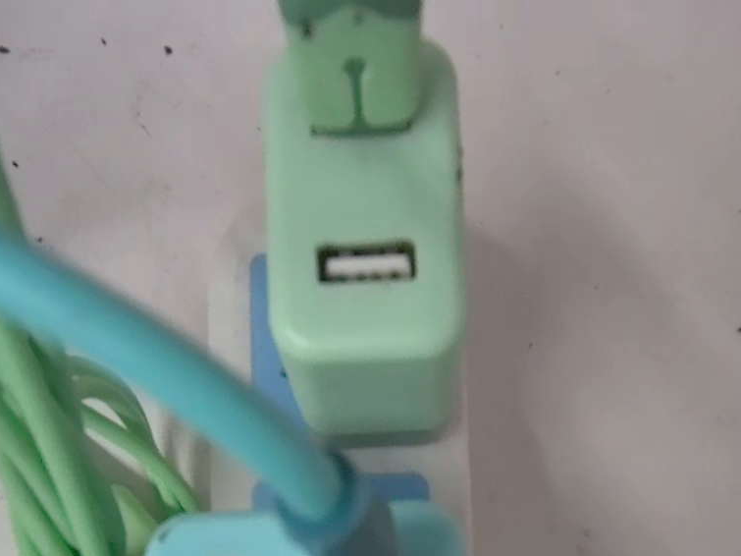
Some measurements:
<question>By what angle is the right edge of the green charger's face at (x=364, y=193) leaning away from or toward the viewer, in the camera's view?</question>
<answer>6° toward</answer>
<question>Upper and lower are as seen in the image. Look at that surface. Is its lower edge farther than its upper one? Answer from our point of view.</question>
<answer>No</answer>
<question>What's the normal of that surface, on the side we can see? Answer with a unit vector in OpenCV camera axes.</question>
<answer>(-0.08, -0.41, -0.91)</answer>
